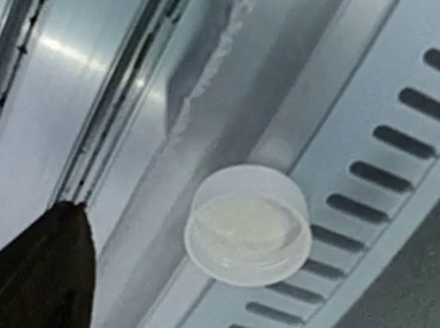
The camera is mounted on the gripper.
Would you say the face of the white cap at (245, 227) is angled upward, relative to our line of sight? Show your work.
Normal (right, down, forward): x=-0.11, y=0.51, z=-0.86
Result: no
